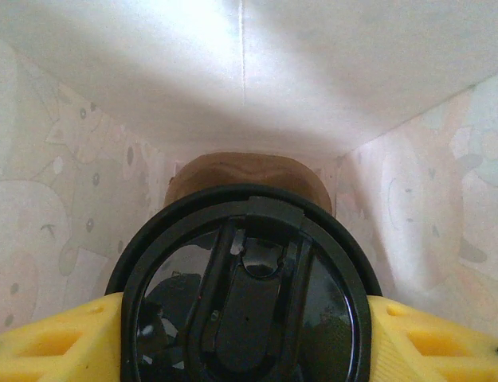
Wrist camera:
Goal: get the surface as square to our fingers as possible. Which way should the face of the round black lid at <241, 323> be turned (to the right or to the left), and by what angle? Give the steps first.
Normal (right, down, forward): (0.01, -0.20, -0.98)
Fingers: (-0.01, -0.43, 0.90)
Result: 0 degrees
